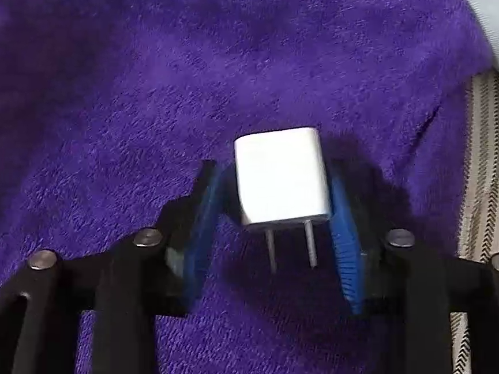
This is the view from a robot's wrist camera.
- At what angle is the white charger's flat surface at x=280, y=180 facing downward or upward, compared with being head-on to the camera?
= 13° up
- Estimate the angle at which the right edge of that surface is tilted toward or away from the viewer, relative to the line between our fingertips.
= 5° toward
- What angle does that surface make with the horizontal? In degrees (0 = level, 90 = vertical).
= 4°
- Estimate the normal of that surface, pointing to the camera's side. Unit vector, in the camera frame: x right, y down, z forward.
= [-0.16, -0.21, -0.96]
